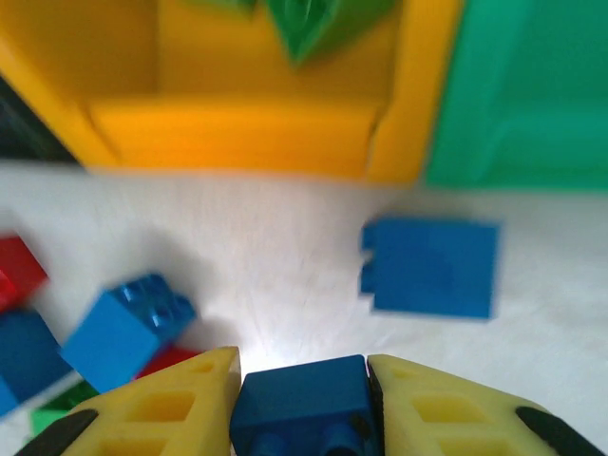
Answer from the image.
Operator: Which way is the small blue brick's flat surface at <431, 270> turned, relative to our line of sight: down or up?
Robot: down
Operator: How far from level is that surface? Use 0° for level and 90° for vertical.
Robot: 1 degree
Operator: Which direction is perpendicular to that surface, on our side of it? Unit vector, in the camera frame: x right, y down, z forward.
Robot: [-0.19, 0.11, -0.98]
